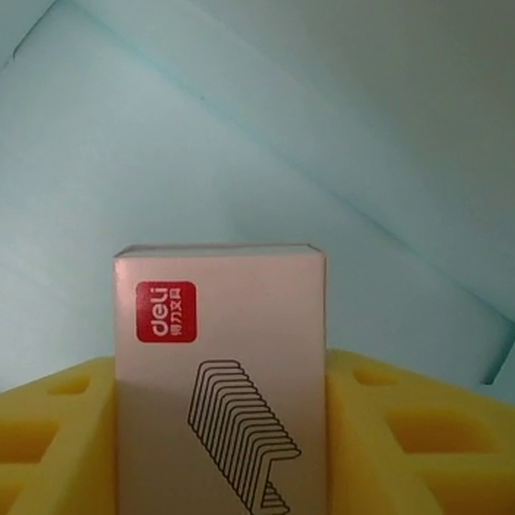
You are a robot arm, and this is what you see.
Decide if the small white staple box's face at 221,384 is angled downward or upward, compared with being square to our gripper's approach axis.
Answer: up
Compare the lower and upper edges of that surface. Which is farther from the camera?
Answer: lower
